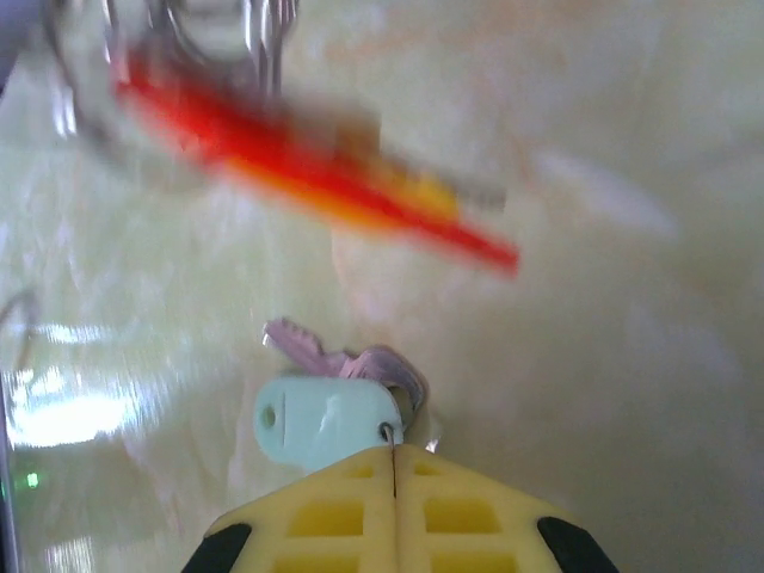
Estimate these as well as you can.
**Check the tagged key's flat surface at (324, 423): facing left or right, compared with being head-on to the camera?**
left

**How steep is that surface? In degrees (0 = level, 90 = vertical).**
4 degrees

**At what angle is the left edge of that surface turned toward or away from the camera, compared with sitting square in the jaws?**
away by 34 degrees

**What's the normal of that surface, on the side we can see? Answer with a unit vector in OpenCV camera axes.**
x=-0.57, y=-0.04, z=-0.82

